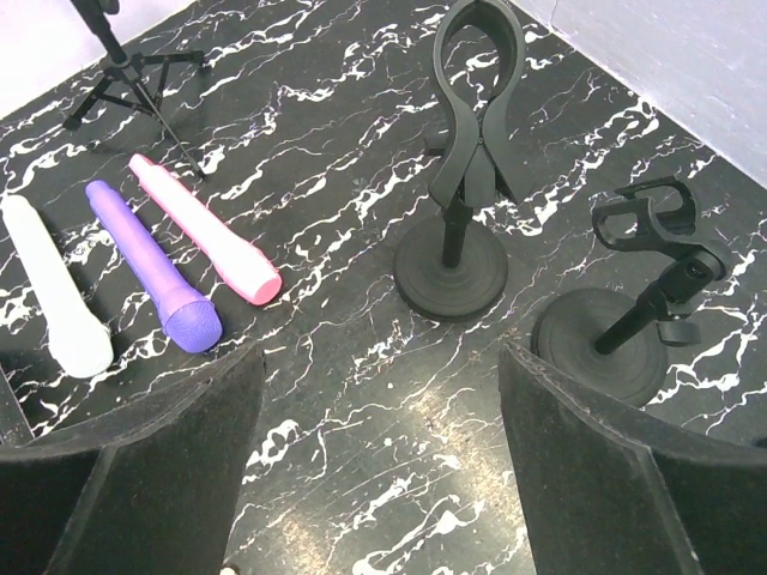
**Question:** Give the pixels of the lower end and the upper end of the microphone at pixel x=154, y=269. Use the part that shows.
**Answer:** x=209, y=347 and x=92, y=182

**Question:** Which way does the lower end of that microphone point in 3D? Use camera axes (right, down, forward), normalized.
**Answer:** (0.65, 0.65, -0.40)

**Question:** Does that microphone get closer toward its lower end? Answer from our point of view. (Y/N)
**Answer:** Y

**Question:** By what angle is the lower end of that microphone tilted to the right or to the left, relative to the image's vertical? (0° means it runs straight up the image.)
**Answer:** To the right by 35 degrees.

